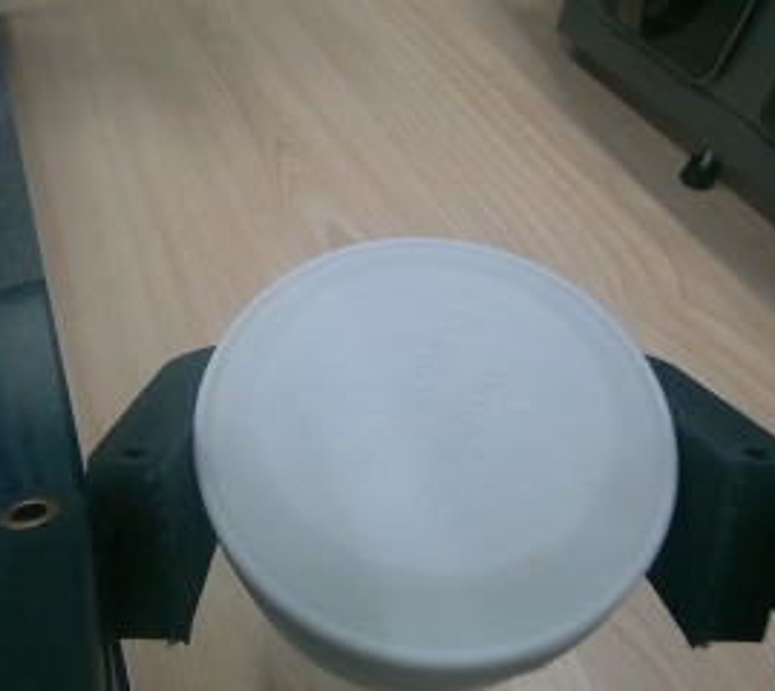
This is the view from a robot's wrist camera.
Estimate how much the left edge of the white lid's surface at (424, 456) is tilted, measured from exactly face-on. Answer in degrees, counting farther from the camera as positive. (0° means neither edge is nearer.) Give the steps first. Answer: Normal (right, down, forward): x=0.03, y=-0.59, z=-0.81
Result: -5
